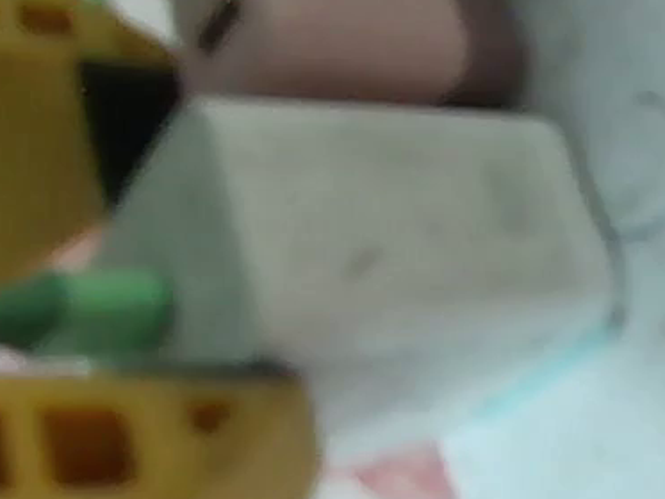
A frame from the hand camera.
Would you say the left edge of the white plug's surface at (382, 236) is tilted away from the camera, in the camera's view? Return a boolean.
false
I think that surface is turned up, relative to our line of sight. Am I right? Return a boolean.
true
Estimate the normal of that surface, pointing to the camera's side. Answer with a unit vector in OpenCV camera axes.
[0.49, -0.39, -0.78]
